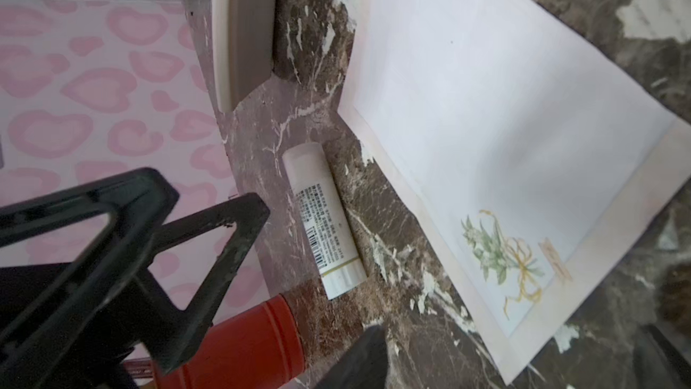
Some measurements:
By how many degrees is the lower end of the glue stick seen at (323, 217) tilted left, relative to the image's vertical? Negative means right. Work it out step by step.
Ends: lower (347, 292); upper (299, 144)
Result: -18

